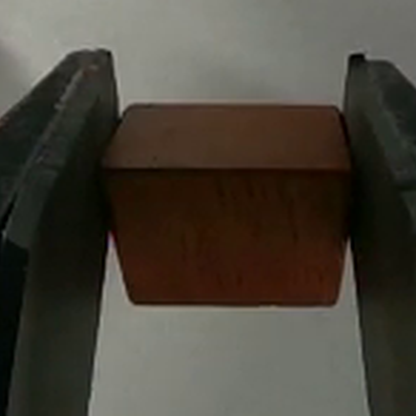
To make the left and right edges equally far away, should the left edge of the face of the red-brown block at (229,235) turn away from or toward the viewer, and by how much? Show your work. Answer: Normal (right, down, forward): [0.01, 0.80, -0.60]
Result: Turn it 2° away from the viewer
